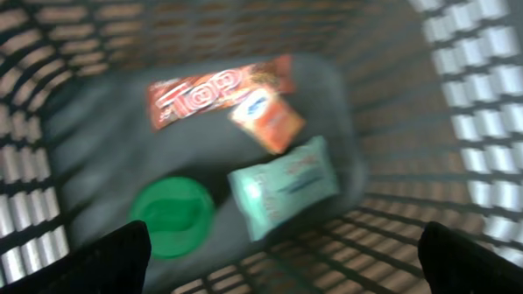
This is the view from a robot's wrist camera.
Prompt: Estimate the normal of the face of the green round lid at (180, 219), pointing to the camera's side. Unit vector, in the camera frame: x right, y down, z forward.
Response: x=0.24, y=-0.34, z=-0.91

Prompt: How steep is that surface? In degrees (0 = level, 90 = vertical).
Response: 14°

